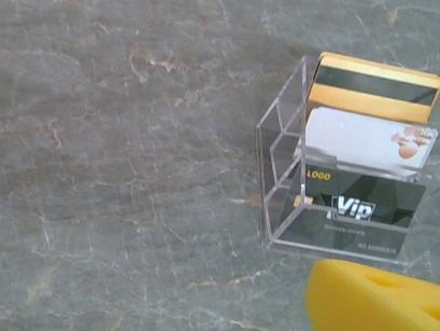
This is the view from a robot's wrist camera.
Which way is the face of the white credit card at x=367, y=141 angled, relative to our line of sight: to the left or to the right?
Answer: Right
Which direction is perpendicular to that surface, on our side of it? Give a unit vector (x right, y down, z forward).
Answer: (0.39, 0.08, -0.92)
